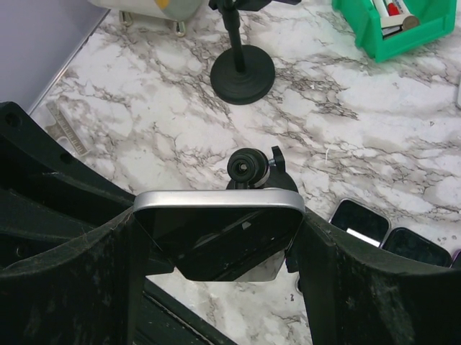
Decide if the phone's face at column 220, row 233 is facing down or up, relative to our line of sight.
Down.
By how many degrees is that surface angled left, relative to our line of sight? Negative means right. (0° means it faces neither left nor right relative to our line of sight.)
3
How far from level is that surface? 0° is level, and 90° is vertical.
70°.
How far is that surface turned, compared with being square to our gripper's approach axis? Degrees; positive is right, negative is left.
0
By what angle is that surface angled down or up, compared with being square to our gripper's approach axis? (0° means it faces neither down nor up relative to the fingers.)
5° down.
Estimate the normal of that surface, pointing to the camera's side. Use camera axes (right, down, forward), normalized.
x=0.00, y=0.81, z=-0.58
